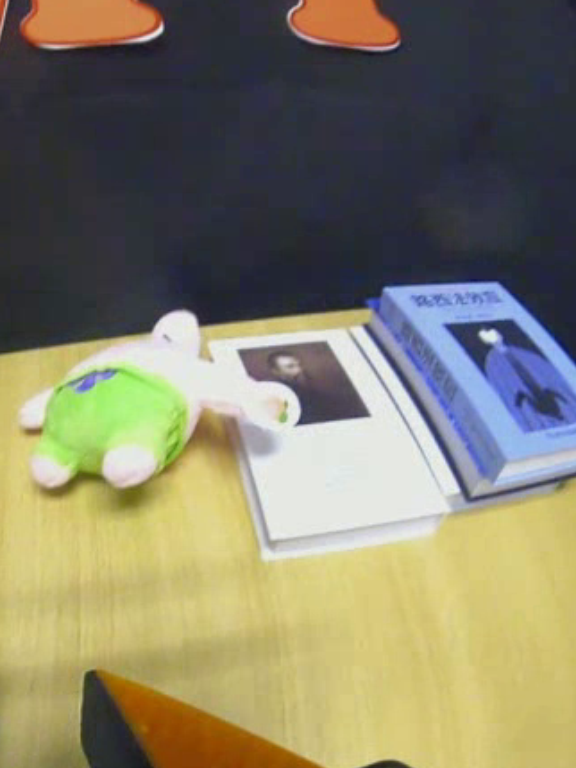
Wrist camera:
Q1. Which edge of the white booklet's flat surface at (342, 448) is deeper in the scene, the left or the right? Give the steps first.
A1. Normal (right, down, forward): x=0.09, y=-0.76, z=-0.64
Result: Right.

